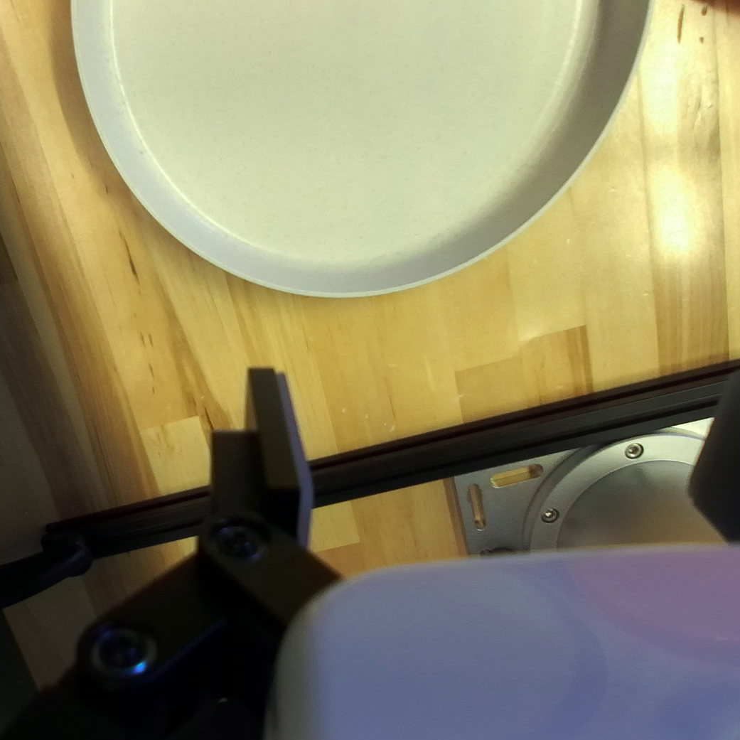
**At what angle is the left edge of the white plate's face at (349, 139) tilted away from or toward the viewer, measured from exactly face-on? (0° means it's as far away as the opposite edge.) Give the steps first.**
Normal (right, down, forward): (0.21, 0.29, -0.93)
Result: toward the viewer by 11 degrees

